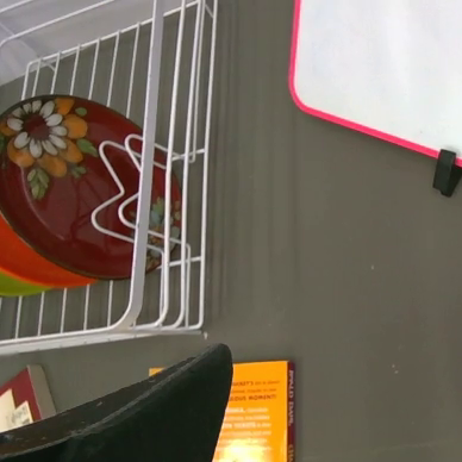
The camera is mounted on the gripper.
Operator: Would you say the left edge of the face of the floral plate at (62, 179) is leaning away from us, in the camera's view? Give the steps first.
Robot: Normal (right, down, forward): [0.56, -0.19, -0.80]
Result: no
